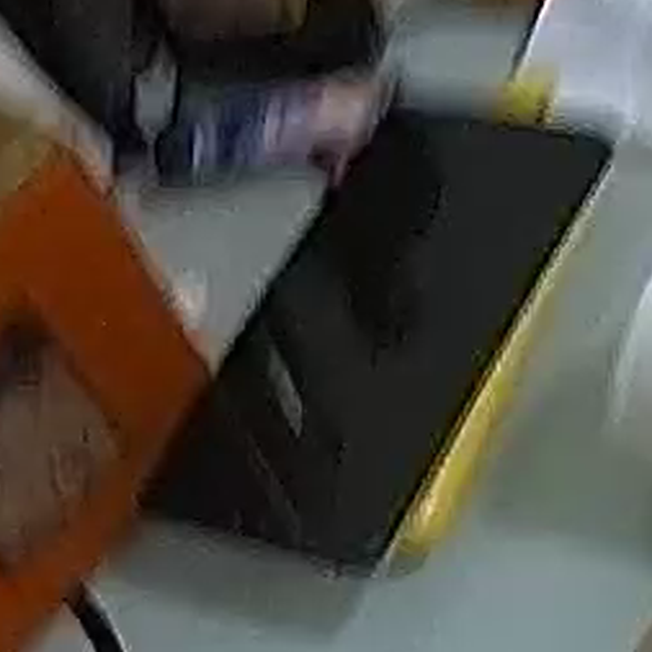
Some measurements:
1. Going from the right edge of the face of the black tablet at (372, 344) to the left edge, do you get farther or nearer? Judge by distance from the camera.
Farther
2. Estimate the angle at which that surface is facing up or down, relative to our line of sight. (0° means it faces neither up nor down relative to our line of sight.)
Up by 40 degrees
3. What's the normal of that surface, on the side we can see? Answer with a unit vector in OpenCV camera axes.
(-0.28, -0.63, -0.73)
